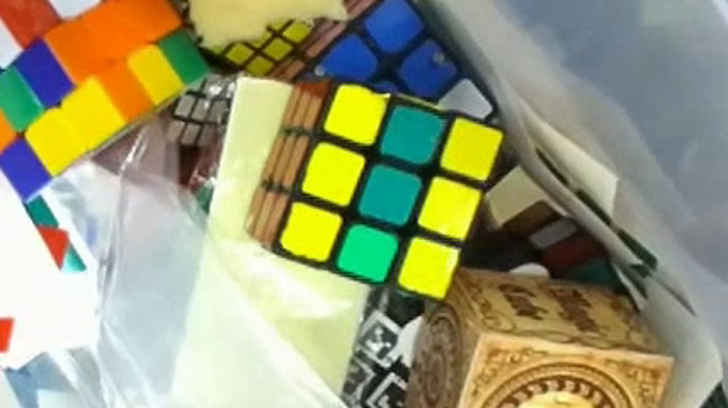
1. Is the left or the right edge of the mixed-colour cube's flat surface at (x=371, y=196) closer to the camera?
Left.
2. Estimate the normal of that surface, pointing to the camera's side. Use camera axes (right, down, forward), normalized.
x=0.19, y=0.09, z=-0.98
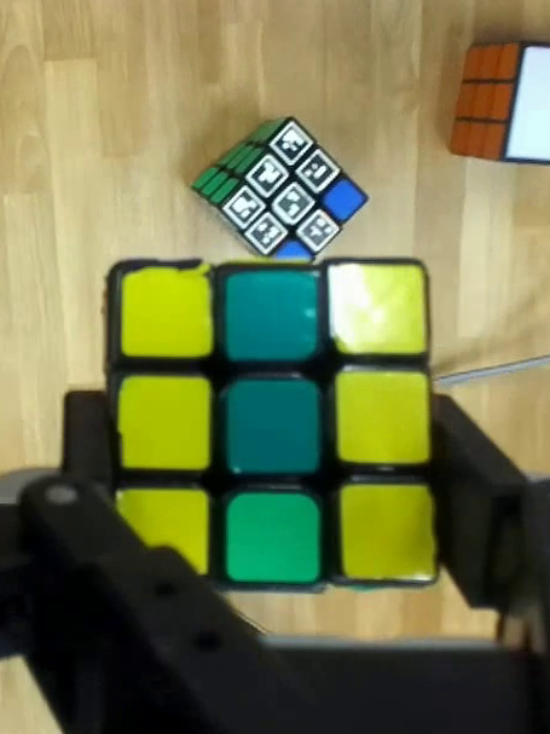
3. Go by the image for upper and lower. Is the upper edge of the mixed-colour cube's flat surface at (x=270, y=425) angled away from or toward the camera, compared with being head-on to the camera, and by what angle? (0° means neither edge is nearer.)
Away by 1°.
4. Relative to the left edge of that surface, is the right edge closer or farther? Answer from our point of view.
Farther.
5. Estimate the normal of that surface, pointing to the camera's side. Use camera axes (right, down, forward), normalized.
x=0.21, y=-0.08, z=-0.98
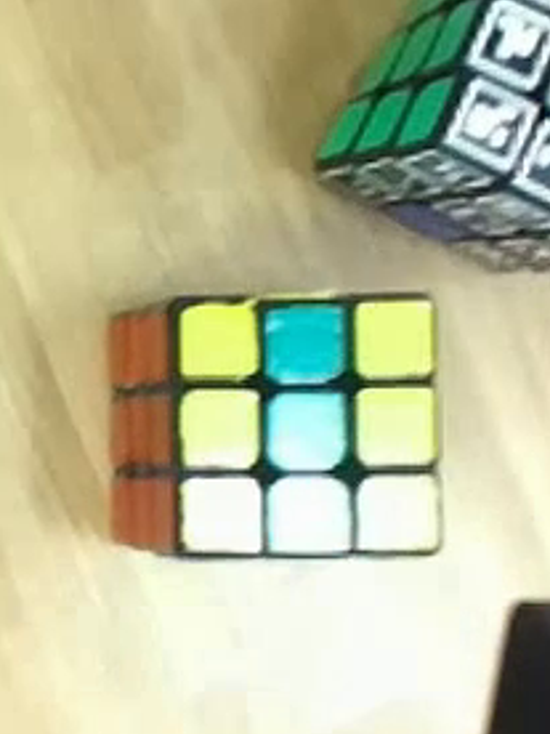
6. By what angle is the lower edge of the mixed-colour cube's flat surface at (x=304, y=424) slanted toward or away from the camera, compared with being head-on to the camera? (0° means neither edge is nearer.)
Toward by 2°.
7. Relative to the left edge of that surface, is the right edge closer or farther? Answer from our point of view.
Farther.
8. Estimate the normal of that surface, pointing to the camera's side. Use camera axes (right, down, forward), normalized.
x=0.23, y=-0.06, z=-0.97
